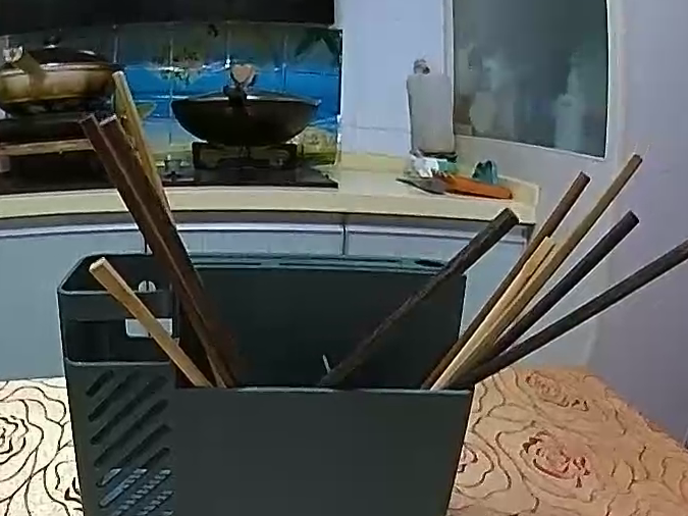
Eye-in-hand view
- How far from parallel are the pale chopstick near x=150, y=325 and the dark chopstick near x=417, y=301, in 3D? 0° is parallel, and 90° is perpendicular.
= 67 degrees.
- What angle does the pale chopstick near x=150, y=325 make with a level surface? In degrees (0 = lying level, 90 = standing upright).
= 54 degrees.
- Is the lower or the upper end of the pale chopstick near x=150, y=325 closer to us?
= Upper.
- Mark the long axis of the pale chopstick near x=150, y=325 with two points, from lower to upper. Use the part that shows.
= x=207, y=389 and x=94, y=261
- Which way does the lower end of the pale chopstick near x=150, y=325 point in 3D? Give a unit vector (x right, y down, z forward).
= [0.44, 0.74, 0.50]
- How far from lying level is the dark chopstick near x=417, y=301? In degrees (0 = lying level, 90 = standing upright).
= 50 degrees.
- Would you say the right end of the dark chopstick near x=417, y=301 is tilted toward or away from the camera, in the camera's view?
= Toward.
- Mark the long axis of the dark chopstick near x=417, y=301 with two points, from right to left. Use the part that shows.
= x=513, y=211 and x=319, y=389
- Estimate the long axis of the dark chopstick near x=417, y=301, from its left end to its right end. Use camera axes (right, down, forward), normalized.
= [0.65, -0.67, -0.35]
